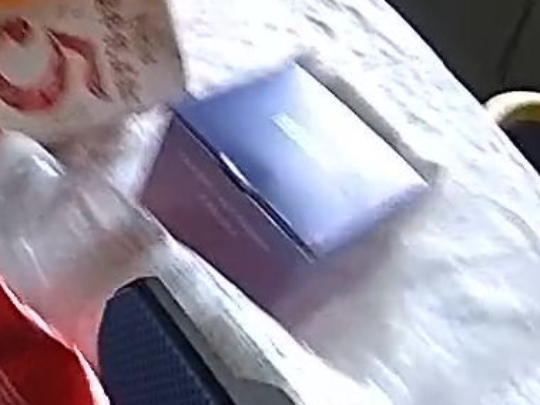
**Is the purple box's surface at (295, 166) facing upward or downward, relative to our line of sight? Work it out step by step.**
Normal (right, down, forward): (0.37, -0.69, -0.62)
Result: up

